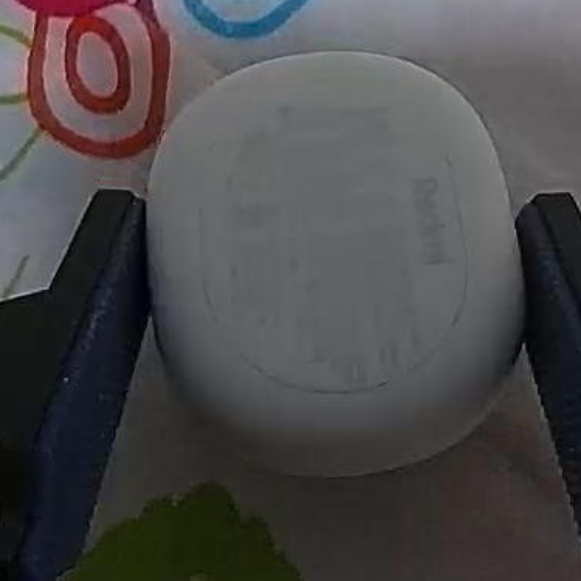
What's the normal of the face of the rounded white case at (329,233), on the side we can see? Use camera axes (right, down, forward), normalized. [-0.08, -0.25, -0.97]
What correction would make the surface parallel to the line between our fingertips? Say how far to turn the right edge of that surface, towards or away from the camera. Turn it away from the camera by 3°.
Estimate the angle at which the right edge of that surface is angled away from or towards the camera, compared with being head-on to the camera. Towards by 3°.
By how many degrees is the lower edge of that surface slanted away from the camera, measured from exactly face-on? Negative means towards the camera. -18
